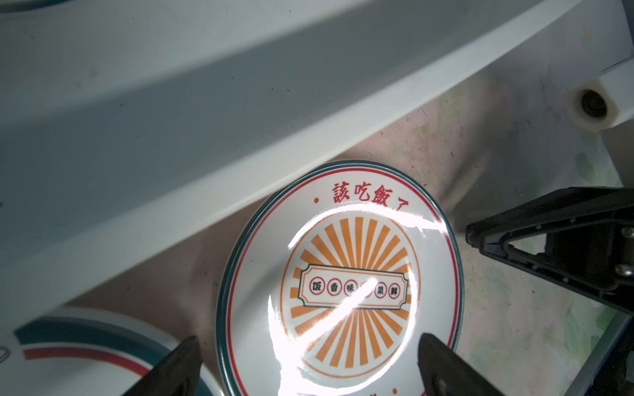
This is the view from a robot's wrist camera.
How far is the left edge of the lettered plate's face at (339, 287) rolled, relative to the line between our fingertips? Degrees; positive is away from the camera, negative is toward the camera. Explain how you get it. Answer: Normal (right, down, forward): (0.34, -0.08, -0.94)
Line between the fingertips: (1.00, 0.00, 0.05)
Result: -17
